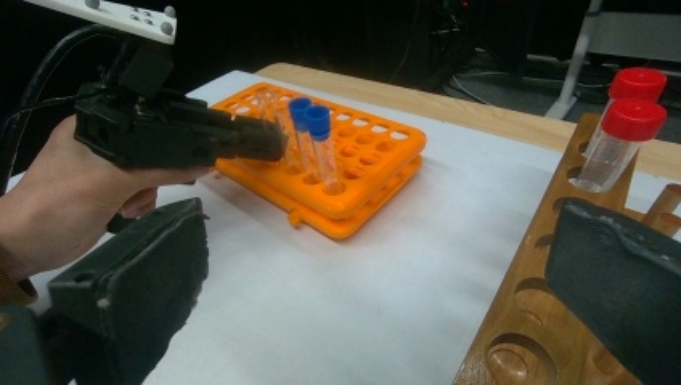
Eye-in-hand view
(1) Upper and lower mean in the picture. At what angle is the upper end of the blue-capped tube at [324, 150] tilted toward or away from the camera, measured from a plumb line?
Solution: toward the camera by 6°
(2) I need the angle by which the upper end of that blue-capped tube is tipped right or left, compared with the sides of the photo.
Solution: left by 11°
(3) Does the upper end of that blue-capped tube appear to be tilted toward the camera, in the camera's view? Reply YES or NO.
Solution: YES
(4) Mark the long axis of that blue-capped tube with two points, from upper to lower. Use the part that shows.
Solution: [314, 105] and [333, 194]
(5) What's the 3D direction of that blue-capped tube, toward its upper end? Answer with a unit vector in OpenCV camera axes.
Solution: [-0.12, -0.67, -0.73]
